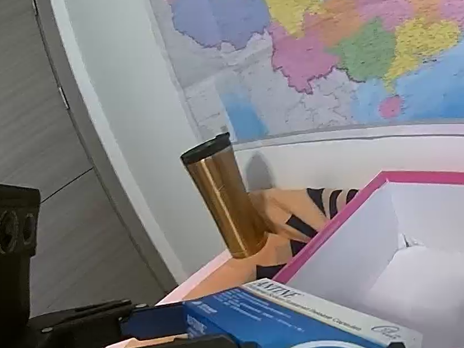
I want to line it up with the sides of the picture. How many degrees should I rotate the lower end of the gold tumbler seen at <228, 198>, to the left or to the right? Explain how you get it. Ends: lower <254, 254>; upper <202, 142>
Result: turn it 25 degrees left
